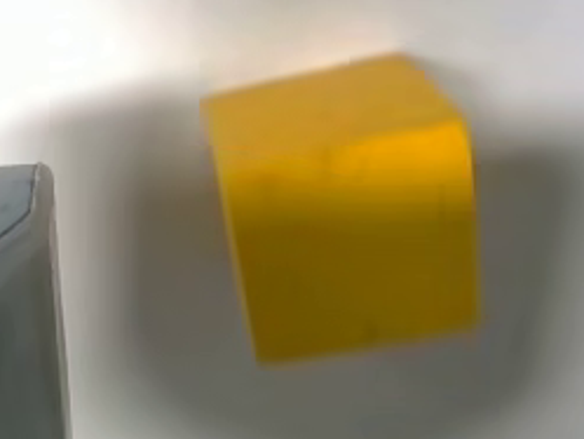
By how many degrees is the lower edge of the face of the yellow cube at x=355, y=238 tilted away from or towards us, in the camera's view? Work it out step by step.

Normal (right, down, forward): x=0.19, y=0.40, z=-0.90
Result: 26° away.

